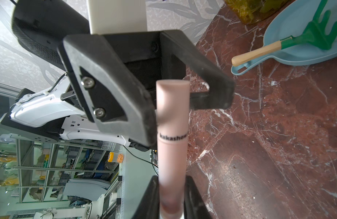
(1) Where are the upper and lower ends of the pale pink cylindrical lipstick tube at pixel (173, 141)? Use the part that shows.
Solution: (173, 79) and (171, 218)
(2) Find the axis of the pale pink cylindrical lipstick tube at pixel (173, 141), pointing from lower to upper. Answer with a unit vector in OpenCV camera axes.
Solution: [0.00, -0.96, -0.29]
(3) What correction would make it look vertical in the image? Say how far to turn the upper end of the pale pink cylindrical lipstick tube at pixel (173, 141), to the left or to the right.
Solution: Turn it 1 degree to the left.
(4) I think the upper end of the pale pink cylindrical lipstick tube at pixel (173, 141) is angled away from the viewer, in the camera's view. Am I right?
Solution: Nope.
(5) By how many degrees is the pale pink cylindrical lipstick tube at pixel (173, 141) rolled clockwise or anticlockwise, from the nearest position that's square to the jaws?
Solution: 0 degrees.
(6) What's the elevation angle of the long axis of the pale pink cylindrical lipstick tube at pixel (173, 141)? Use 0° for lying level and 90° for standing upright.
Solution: 26 degrees.
